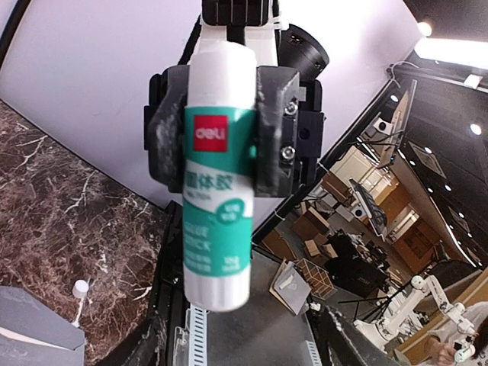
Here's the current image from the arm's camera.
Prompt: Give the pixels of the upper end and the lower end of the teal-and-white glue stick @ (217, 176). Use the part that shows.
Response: (221, 41) and (218, 311)

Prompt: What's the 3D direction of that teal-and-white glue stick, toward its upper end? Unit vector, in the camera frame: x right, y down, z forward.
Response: x=0.03, y=-0.98, z=-0.18

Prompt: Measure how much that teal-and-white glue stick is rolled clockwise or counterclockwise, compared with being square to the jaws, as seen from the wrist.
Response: CW by 3 degrees.

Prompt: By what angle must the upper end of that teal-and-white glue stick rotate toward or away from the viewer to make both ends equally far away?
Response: Turn it away from the viewer by 12 degrees.

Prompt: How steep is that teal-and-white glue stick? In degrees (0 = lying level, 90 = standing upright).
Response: 52 degrees.

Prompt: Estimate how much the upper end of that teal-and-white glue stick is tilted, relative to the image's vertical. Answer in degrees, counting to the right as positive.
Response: 1

